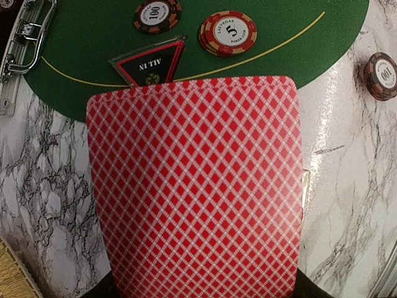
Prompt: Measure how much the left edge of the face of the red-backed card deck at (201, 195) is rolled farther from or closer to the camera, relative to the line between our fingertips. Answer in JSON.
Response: {"direction": "farther", "degrees": 2}

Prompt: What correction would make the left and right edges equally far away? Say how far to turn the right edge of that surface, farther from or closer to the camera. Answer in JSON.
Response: {"turn": "farther", "degrees": 3}

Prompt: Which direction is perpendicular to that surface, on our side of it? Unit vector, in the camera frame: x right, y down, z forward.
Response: [-0.07, 0.04, -1.00]

